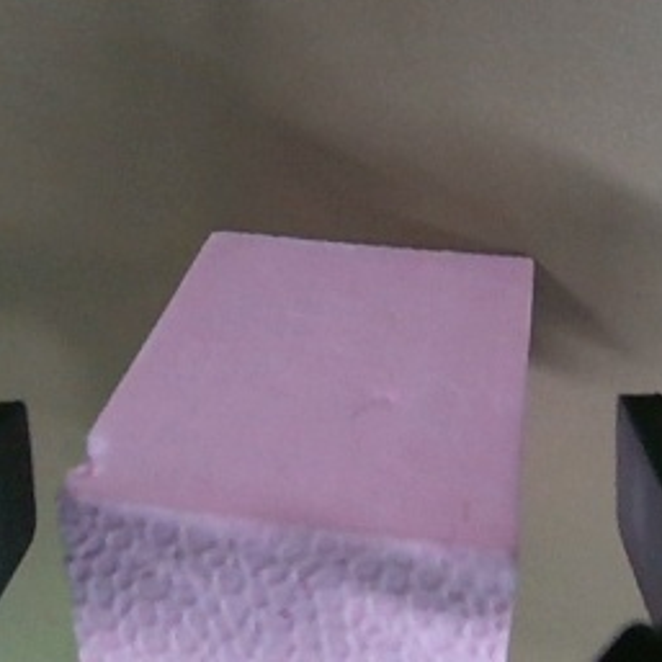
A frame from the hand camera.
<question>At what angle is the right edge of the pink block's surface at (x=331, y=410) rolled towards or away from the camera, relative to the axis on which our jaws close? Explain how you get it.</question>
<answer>Normal (right, down, forward): (-0.02, -0.81, -0.59)
Line between the fingertips: (1.00, -0.01, -0.06)
Result: away from the camera by 1°</answer>
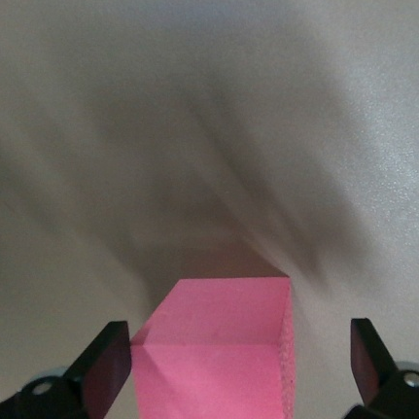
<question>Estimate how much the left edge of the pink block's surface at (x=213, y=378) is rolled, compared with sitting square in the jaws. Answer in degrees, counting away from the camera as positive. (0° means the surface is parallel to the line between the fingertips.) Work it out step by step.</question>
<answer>Normal (right, down, forward): (-0.25, 0.17, -0.95)
Line between the fingertips: (0.99, -0.01, -0.14)
Result: 7</answer>
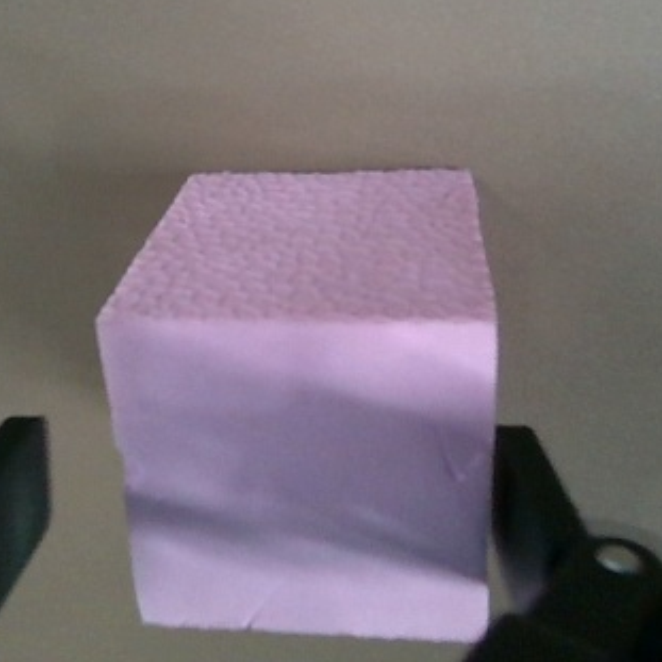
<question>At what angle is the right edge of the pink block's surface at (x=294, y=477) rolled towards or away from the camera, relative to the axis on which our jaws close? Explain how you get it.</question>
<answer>Normal (right, down, forward): (-0.09, 0.54, -0.83)
Line between the fingertips: (1.00, -0.02, 0.00)
Result: towards the camera by 6°</answer>
